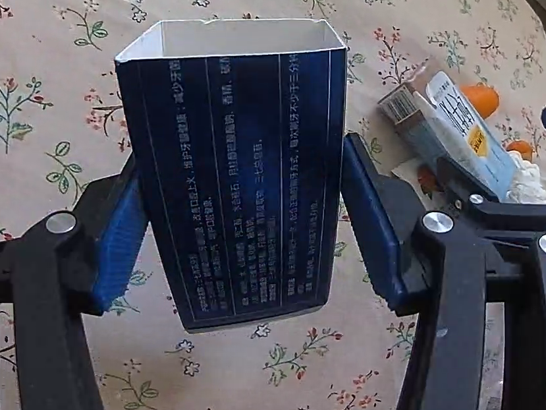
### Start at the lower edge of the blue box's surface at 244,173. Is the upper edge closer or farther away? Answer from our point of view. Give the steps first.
Normal (right, down, forward): [0.24, 0.57, -0.79]
Result: Closer

